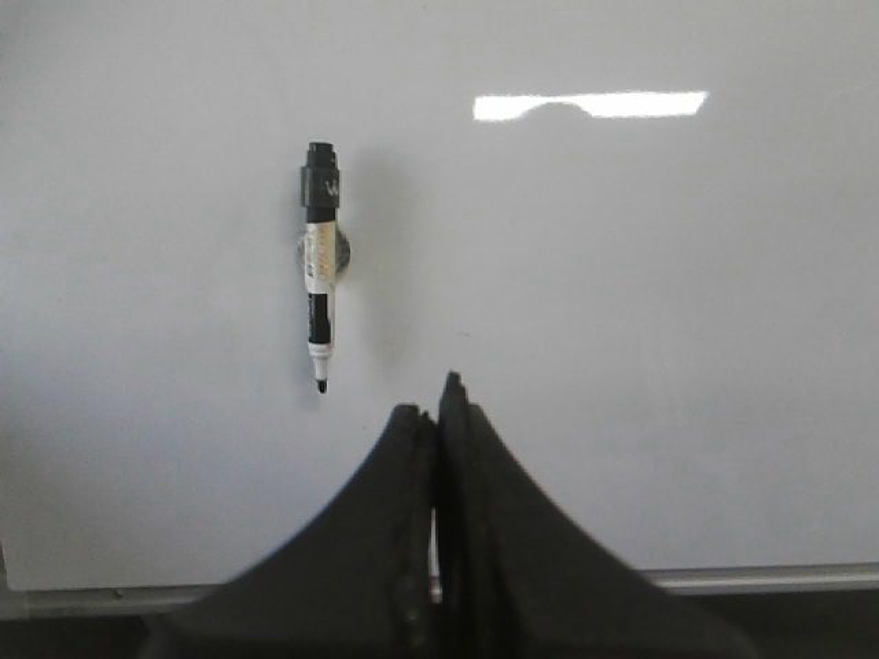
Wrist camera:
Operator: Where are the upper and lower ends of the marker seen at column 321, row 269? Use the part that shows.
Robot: column 320, row 143 and column 321, row 393
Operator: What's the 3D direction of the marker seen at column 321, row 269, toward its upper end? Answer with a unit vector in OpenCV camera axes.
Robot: (0.03, -0.97, -0.23)
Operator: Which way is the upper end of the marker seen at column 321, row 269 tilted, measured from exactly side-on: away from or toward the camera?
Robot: toward
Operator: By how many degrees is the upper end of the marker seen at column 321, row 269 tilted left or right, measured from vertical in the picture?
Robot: 0 degrees
